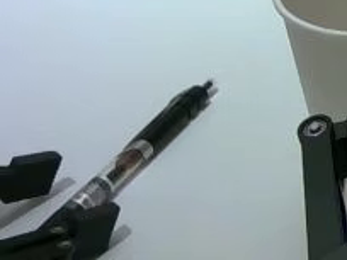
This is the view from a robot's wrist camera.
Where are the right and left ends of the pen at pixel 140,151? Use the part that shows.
213,82 and 51,234
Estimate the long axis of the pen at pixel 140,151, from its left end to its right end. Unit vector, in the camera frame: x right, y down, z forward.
[0.57, -0.58, 0.58]
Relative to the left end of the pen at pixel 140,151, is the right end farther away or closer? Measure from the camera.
Farther away.
